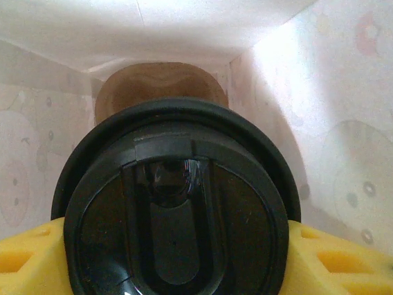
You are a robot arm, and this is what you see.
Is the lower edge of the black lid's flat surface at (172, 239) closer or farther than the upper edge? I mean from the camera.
farther

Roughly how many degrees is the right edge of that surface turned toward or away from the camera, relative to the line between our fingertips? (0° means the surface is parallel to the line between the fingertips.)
2° away from the camera

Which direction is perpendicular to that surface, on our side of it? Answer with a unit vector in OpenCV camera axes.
(0.10, 0.09, -0.99)

